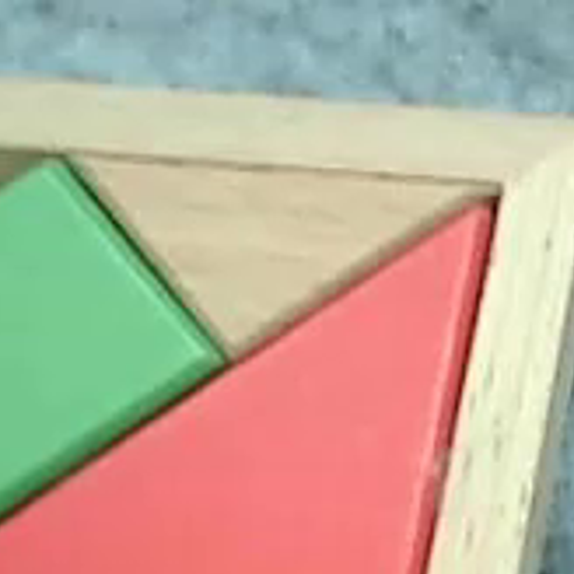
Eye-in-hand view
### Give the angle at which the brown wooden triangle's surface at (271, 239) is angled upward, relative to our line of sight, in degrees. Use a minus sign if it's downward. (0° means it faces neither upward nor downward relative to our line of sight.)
39

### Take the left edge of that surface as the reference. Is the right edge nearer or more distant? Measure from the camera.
nearer

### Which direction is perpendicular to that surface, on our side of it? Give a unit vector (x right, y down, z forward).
x=-0.27, y=-0.59, z=-0.76

